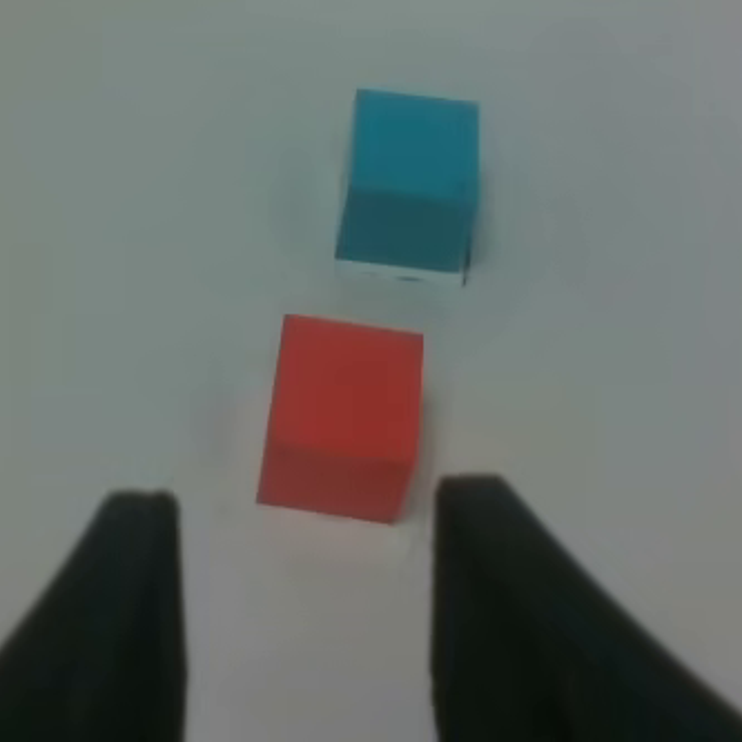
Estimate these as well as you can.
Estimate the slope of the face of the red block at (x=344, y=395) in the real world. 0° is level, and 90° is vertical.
5°
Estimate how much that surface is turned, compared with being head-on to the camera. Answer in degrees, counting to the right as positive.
9
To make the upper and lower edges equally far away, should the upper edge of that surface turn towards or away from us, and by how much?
turn it 26° towards us
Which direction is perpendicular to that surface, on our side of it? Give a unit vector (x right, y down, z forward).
x=0.15, y=-0.45, z=-0.88
